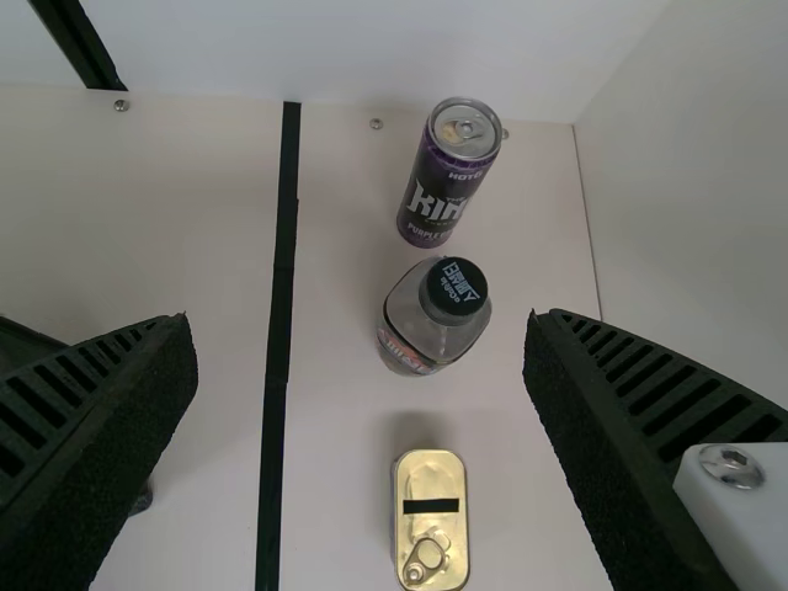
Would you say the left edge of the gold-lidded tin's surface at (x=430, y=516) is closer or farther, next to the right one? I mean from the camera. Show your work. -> Normal (right, down, forward): (0.10, -0.29, -0.95)
Result: closer
